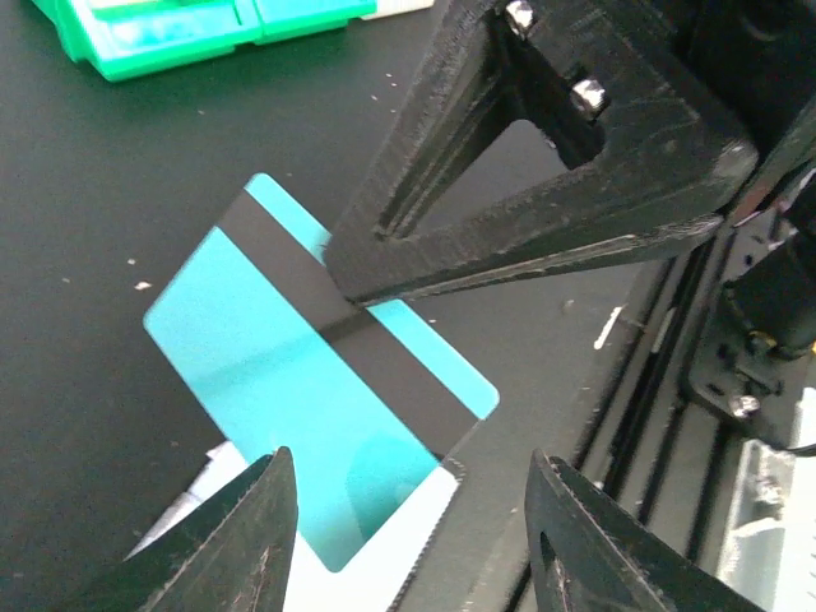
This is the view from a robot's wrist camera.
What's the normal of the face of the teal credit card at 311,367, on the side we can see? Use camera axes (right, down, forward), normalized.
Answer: [-0.32, -0.22, -0.92]
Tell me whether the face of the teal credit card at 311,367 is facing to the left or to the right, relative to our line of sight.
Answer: left
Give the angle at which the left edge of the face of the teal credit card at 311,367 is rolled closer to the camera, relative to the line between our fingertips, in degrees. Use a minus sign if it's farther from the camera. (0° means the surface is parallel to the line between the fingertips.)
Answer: -18
